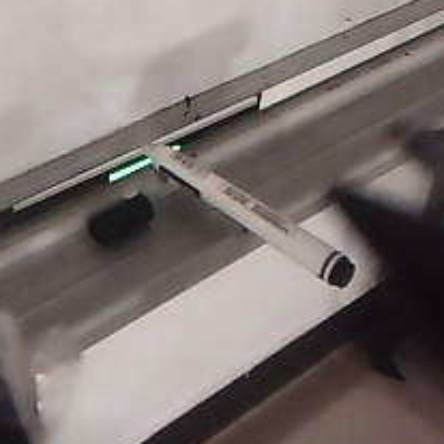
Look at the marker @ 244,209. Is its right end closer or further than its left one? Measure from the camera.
closer
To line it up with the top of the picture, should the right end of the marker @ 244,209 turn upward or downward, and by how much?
turn it 33 deg upward
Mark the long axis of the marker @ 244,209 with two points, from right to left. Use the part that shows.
352,279 and 145,144
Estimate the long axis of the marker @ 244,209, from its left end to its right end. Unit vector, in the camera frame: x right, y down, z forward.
x=0.70, y=0.46, z=-0.55
